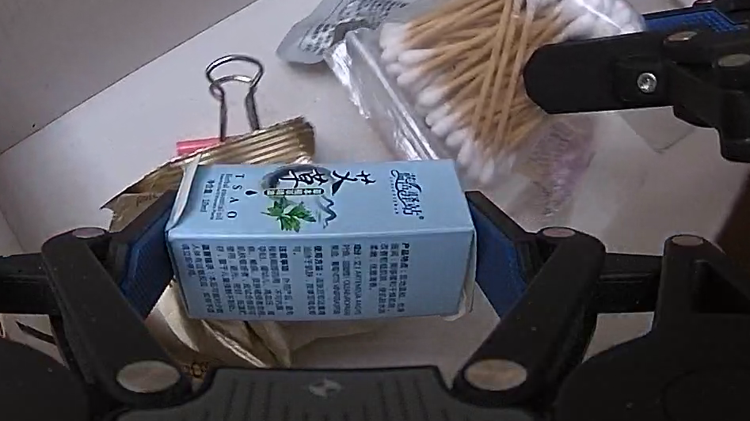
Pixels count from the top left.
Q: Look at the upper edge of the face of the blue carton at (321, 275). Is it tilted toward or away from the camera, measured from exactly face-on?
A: Toward
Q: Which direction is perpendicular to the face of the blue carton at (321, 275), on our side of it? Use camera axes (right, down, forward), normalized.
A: (0.07, 0.57, -0.82)
